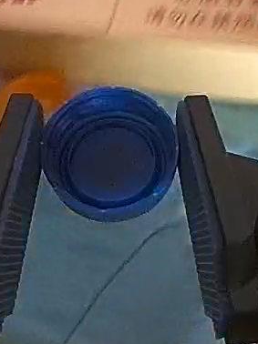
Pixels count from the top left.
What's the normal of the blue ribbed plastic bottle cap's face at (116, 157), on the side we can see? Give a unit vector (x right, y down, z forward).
(-0.11, 0.11, -0.99)
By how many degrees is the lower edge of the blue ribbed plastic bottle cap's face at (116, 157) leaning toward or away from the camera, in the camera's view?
5 degrees away
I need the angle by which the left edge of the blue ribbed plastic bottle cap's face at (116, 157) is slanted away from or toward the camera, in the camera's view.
7 degrees away
